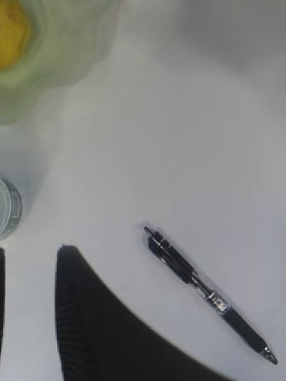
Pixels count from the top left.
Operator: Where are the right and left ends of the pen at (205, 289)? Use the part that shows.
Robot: (278, 362) and (142, 228)
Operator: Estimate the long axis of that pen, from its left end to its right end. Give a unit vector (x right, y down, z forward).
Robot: x=0.70, y=0.71, z=0.05
